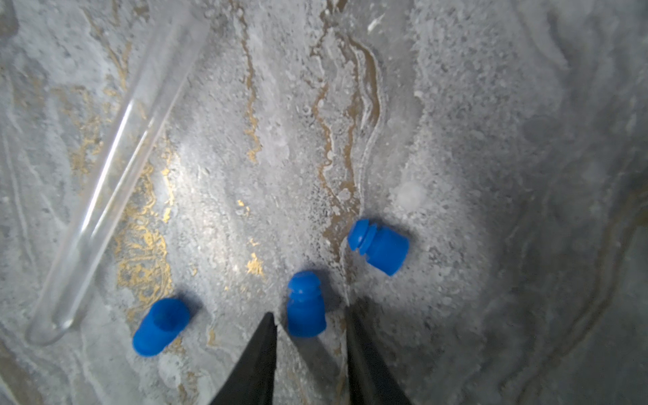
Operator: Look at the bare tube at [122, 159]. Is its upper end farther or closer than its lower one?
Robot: closer
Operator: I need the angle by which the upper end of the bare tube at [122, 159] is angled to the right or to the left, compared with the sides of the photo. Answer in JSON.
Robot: {"direction": "right", "degrees": 24}
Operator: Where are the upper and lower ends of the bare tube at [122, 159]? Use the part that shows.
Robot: [191, 6] and [38, 344]
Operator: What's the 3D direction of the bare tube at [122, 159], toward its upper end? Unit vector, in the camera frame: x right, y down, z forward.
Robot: (0.52, -0.85, -0.11)
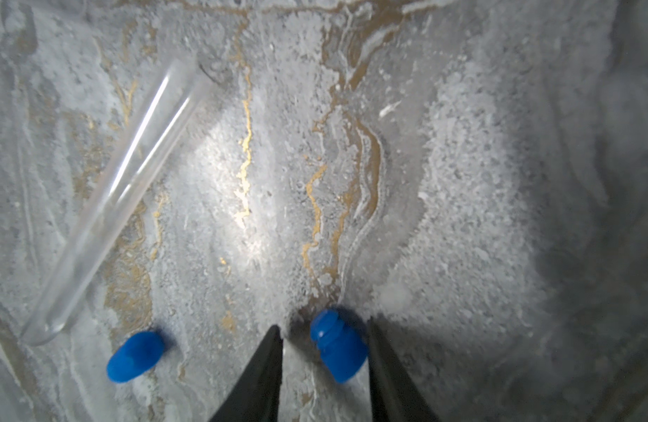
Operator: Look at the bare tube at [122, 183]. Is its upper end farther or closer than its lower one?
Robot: closer
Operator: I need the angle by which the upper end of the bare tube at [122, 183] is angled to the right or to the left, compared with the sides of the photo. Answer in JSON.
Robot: {"direction": "right", "degrees": 29}
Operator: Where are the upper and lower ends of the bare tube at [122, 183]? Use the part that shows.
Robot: [192, 59] and [32, 345]
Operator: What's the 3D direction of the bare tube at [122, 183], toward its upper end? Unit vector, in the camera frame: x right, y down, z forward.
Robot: (0.64, -0.73, -0.24)
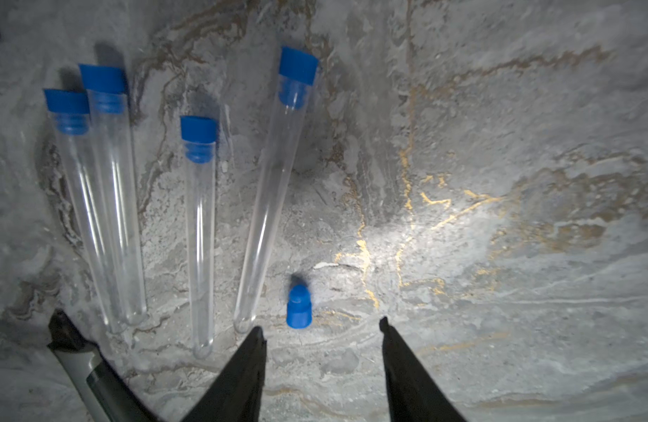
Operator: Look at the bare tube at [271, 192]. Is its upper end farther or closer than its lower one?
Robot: closer
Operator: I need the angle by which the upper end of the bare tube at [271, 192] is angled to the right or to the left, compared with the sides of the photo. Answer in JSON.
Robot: {"direction": "right", "degrees": 12}
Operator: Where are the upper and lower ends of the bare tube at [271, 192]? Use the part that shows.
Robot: [302, 51] and [240, 332]
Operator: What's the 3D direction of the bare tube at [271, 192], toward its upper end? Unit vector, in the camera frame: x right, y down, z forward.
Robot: (0.29, -0.88, -0.38)
